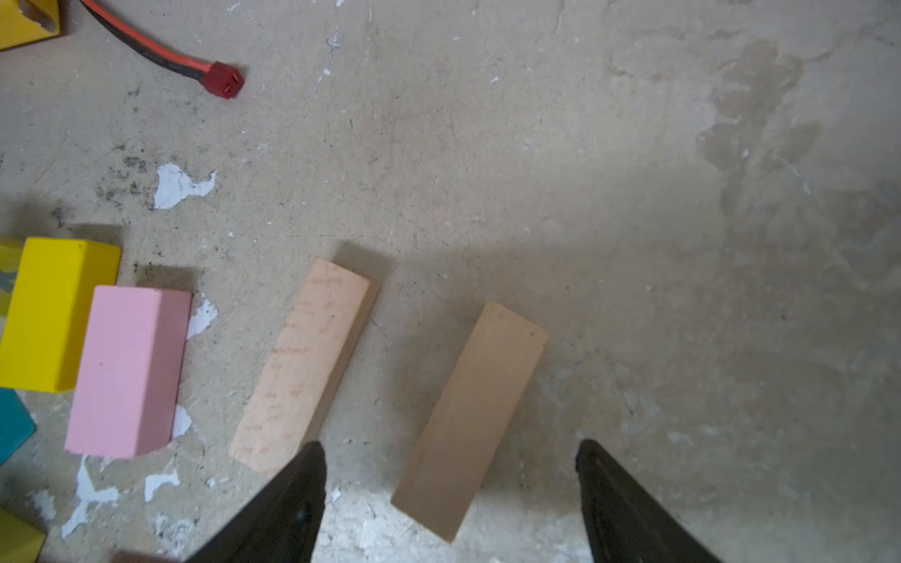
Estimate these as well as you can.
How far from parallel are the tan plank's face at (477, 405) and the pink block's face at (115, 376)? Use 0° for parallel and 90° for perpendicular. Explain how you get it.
Normal (right, down, forward): (-0.13, -0.14, -0.98)
Other normal: (-0.04, -0.12, -0.99)
Result: 5°.
